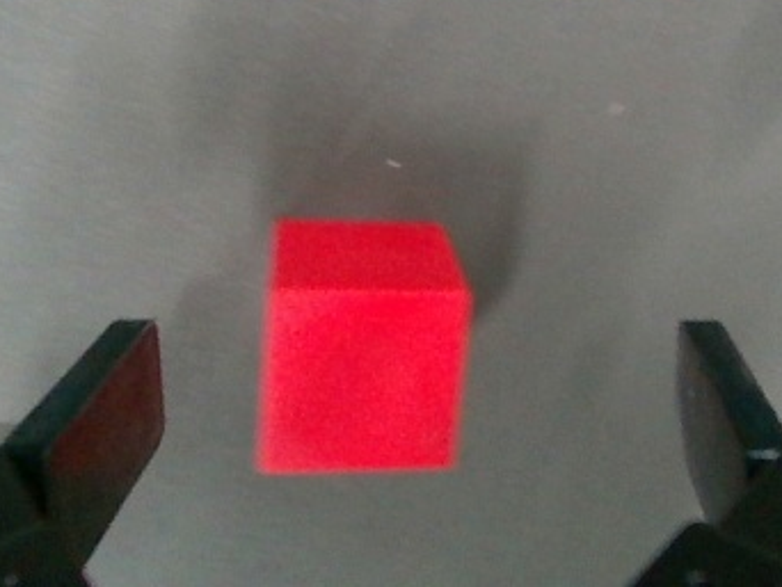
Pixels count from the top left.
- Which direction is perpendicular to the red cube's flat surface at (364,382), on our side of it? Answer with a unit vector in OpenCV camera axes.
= [0.10, 0.39, -0.92]
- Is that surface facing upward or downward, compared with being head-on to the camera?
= Down.
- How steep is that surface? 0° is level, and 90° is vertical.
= 1°.
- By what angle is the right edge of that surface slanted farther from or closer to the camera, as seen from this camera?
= 5° farther.
